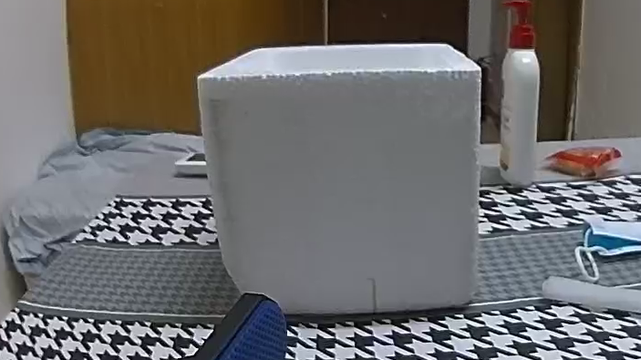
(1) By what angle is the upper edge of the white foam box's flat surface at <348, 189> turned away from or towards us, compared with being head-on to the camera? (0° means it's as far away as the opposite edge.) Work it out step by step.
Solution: Normal (right, down, forward): x=-0.09, y=0.32, z=-0.94
Result: Towards by 20°
